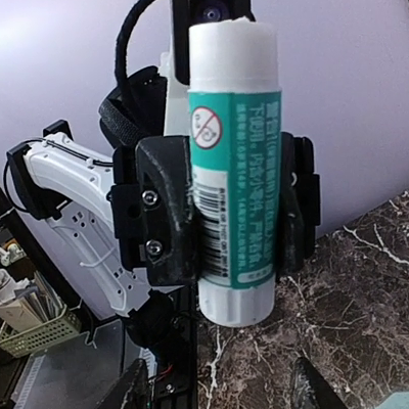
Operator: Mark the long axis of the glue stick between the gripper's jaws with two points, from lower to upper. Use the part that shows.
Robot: (239, 326) and (232, 19)
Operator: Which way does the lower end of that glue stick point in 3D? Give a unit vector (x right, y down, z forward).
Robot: [0.05, 0.94, 0.35]
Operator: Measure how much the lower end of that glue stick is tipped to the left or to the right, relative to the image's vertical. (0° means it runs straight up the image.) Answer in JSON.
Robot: {"direction": "right", "degrees": 1}
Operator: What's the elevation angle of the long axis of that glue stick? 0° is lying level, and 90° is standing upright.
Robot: 65 degrees
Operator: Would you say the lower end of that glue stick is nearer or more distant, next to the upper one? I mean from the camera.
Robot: More distant
